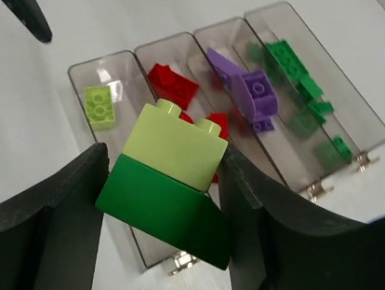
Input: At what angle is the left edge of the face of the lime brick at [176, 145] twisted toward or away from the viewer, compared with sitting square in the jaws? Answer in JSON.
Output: {"direction": "toward", "degrees": 5}
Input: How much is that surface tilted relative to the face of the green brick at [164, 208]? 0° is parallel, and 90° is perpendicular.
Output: 4°.
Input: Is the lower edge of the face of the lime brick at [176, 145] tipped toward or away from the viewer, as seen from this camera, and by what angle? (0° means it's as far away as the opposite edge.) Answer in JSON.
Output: {"direction": "toward", "degrees": 8}
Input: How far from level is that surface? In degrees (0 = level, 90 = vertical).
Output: 15°.
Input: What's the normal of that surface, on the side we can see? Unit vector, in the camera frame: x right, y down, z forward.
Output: [0.12, -0.14, -0.98]
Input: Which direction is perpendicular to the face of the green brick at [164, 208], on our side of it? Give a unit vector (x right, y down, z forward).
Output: [0.09, -0.08, -0.99]
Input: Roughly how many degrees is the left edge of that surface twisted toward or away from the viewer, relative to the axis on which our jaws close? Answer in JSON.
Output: {"direction": "toward", "degrees": 3}
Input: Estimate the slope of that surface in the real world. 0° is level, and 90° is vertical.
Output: 19°.
